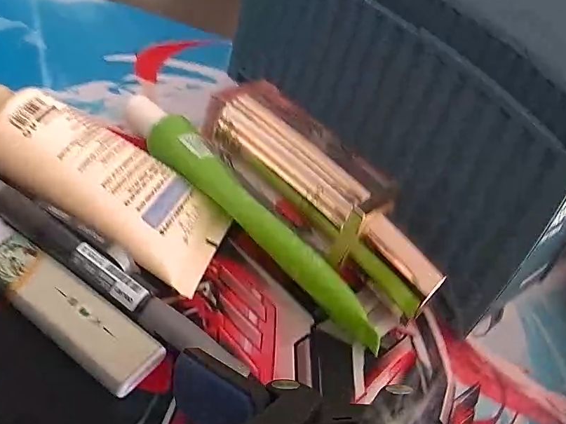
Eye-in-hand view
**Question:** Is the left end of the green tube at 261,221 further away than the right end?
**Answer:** yes

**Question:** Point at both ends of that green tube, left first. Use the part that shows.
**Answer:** 129,103 and 380,349

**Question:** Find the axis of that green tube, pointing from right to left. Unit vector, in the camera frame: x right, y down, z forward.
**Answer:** [-0.72, -0.64, 0.27]

